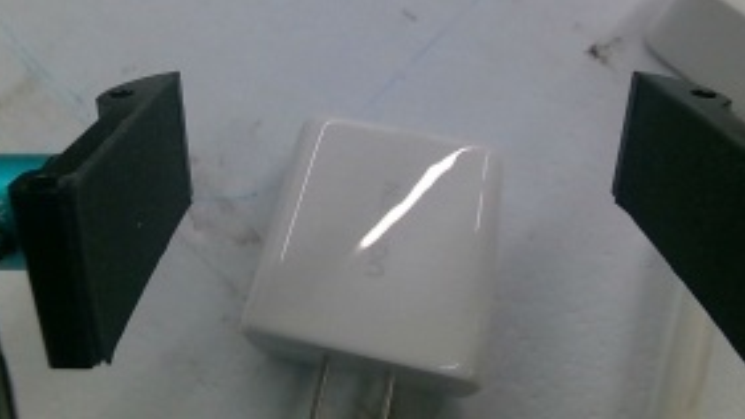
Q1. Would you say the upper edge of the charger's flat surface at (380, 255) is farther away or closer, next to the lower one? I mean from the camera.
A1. Farther away.

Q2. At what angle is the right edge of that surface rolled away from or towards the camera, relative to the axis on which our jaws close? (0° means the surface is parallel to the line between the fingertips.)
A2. 0°.

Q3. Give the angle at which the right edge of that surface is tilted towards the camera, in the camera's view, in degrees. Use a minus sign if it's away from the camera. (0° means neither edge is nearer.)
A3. -2

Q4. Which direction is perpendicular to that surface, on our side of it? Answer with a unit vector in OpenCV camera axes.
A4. (0.03, -0.34, -0.94)

